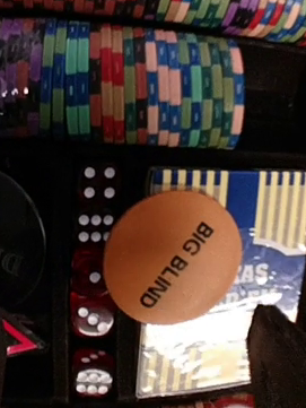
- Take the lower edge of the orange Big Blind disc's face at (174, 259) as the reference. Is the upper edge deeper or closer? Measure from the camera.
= Closer
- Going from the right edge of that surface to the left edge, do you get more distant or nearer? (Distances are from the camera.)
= Nearer
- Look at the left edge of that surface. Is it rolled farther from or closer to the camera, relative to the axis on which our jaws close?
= Closer
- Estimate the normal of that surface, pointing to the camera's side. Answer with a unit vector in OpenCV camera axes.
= [0.24, 0.18, -0.95]
